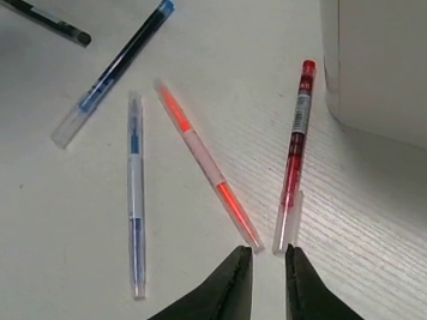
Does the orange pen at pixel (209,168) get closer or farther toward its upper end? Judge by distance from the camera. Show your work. Ends: upper (156,80); lower (259,250)
Axis, lower to upper (right, down, forward): x=-0.46, y=-0.76, z=0.46
Result: farther
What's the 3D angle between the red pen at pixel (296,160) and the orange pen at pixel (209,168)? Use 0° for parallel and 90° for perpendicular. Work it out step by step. Ends: lower (283,255); upper (309,60)
Axis, upper to lower (right, down, forward): x=-0.17, y=0.94, z=-0.30
Other ends: upper (156,80); lower (259,250)
Other axis, lower to upper: x=-0.46, y=-0.76, z=0.46
Result: 39°
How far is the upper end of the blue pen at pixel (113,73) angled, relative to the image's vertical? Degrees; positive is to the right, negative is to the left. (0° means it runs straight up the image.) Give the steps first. Ends: upper (171,1); lower (56,144)
Result: 39
